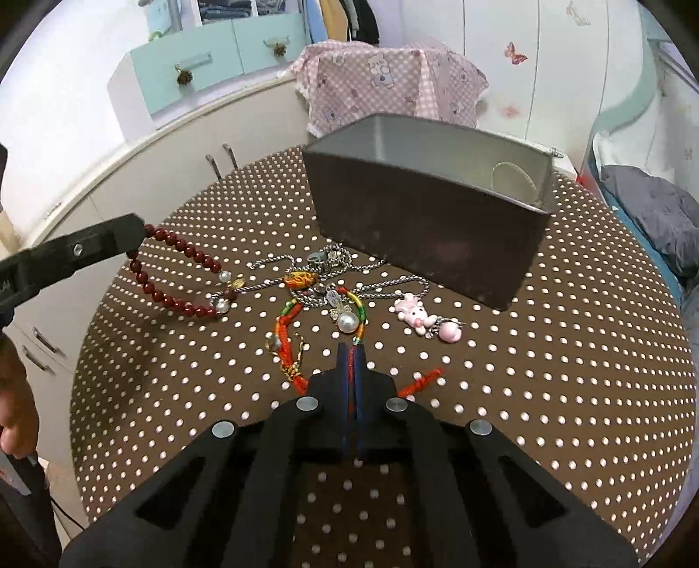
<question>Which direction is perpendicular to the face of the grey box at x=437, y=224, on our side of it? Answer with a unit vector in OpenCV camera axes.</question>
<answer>(-0.58, 0.66, -0.49)</answer>
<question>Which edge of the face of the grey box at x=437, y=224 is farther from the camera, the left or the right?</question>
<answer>The left edge</answer>
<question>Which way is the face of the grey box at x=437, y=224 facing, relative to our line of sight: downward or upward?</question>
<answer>Downward</answer>
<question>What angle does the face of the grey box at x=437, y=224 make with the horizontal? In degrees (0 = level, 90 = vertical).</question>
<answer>89°</answer>
